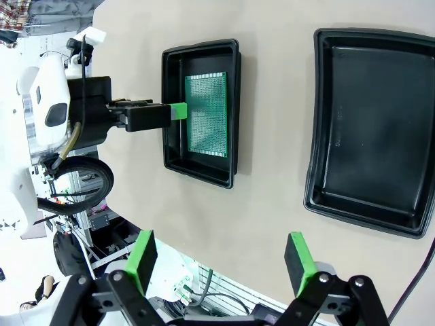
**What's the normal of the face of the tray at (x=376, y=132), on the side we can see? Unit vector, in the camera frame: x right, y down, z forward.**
(-0.62, 0.21, -0.75)

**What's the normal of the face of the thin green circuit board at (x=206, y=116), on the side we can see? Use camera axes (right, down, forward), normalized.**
(-0.64, 0.22, -0.74)

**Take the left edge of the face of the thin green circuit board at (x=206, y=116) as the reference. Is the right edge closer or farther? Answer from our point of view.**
closer

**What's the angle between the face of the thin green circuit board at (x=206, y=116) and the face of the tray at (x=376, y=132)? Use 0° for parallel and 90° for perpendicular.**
1°

